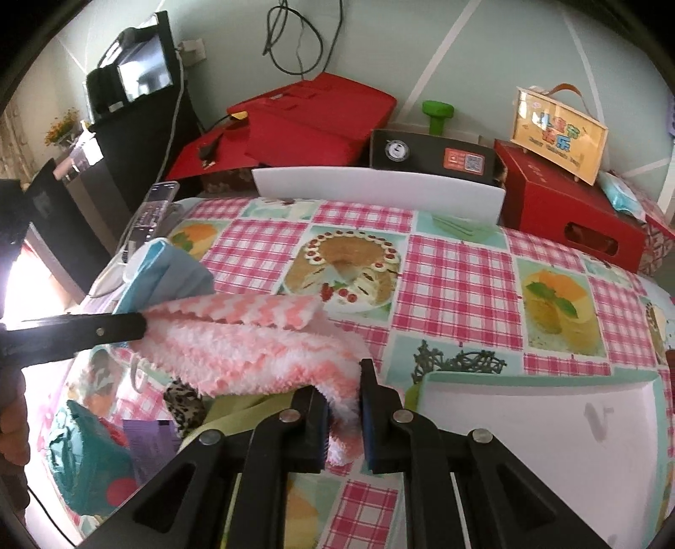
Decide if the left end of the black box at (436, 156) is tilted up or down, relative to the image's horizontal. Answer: Up
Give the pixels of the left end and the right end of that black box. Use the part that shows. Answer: (370, 147) and (501, 171)
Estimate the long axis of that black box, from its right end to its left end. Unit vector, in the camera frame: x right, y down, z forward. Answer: x=-0.98, y=-0.13, z=0.17
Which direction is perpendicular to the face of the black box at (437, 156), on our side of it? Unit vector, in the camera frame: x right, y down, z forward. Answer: x=-0.21, y=0.44, z=-0.88
